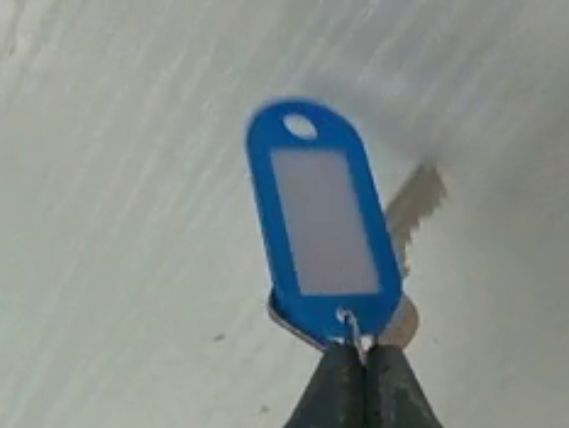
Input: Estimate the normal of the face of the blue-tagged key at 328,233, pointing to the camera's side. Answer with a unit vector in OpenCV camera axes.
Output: (0.22, -0.63, -0.75)
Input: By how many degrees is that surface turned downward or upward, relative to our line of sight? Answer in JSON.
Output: {"direction": "up", "degrees": 39}
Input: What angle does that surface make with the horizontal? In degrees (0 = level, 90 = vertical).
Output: 66 deg
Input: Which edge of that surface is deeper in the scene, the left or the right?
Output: the right edge
